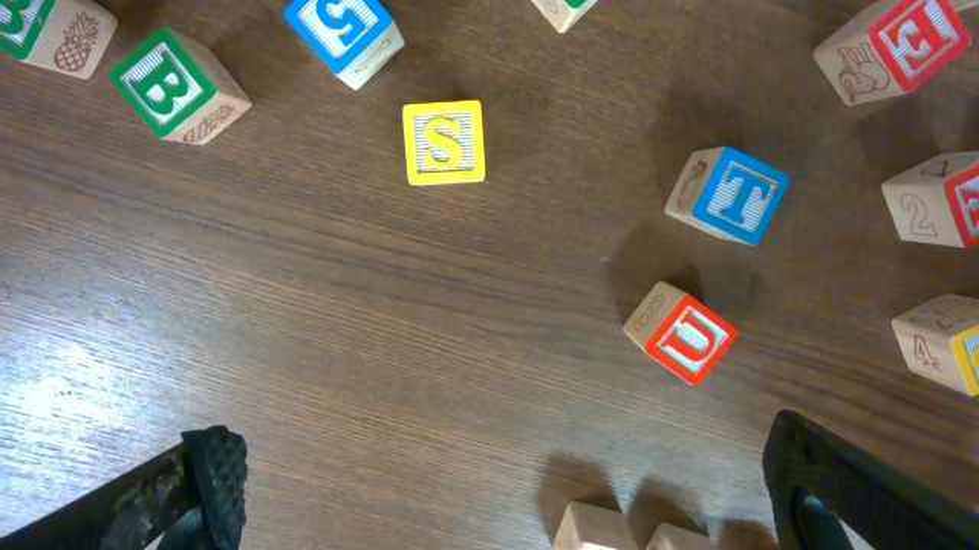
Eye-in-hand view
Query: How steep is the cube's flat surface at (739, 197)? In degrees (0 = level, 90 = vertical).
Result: 1 deg
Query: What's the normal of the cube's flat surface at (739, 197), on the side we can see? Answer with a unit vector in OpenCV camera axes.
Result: x=0.01, y=0.18, z=-0.98
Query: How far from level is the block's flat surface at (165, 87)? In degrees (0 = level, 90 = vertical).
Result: 1 deg
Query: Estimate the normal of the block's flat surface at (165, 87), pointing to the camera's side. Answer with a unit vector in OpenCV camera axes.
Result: x=0.01, y=0.17, z=-0.99
